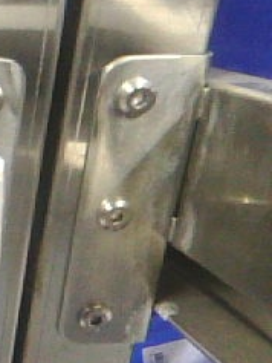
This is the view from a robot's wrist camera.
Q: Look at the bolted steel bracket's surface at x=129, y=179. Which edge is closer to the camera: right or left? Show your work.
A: Normal (right, down, forward): (0.35, 0.43, -0.83)
Result: The left edge
